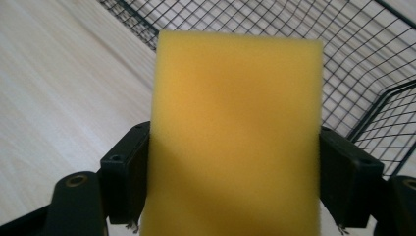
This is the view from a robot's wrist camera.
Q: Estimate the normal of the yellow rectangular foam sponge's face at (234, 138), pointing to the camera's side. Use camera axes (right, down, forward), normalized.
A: x=0.01, y=-0.06, z=-1.00
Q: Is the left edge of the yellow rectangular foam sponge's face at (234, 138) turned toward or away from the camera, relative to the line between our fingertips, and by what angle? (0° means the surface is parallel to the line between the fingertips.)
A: 0 degrees.
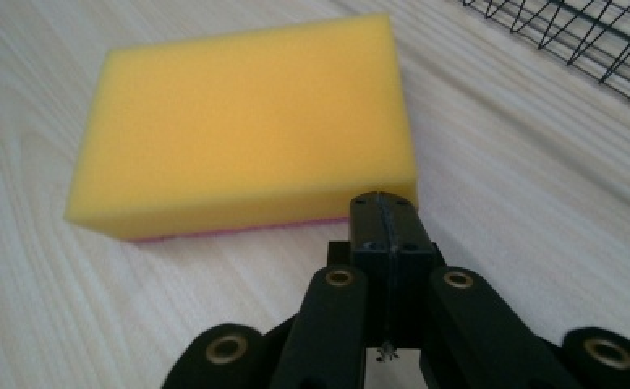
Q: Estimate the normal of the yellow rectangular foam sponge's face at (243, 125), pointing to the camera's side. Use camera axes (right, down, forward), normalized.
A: x=-0.16, y=-0.38, z=-0.91
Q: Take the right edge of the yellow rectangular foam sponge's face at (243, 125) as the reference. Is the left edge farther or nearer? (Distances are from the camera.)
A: Farther.
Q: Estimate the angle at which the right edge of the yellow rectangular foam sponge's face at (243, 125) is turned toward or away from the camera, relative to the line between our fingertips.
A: 6 degrees toward.
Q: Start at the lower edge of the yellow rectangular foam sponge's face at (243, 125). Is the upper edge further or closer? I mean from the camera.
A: Further.
